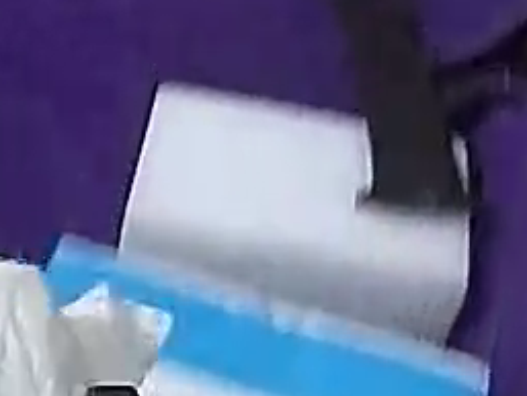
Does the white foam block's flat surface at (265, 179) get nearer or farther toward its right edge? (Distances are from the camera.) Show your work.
Normal (right, down, forward): (0.13, -0.68, -0.72)
Result: farther
